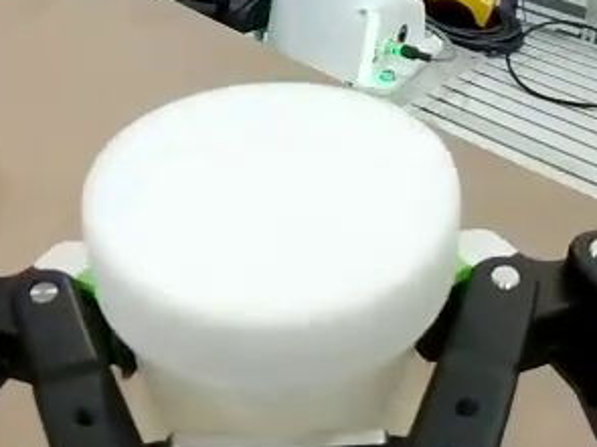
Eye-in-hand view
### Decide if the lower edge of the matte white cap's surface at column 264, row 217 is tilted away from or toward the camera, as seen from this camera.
Toward

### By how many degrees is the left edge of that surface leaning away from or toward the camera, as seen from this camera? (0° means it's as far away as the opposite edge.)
6° away

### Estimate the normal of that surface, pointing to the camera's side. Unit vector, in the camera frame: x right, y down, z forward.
(-0.04, -0.73, -0.69)

